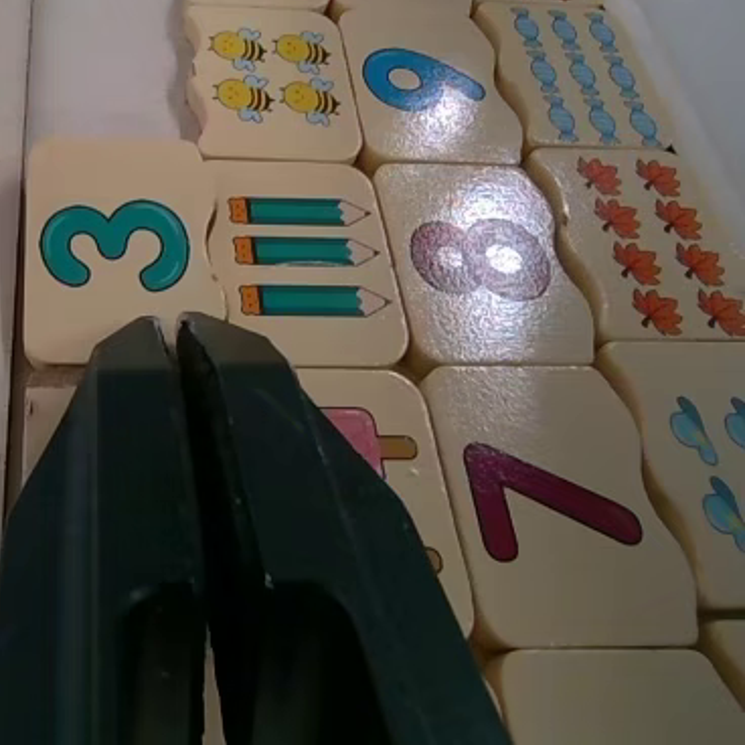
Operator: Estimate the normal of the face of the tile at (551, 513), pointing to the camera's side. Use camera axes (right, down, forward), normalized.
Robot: (0.36, -0.39, -0.85)
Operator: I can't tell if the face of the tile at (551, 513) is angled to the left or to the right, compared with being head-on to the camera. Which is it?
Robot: To the right
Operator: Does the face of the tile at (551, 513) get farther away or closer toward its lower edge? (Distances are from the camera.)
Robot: Closer
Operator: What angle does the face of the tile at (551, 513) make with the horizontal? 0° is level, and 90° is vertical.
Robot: 2 deg
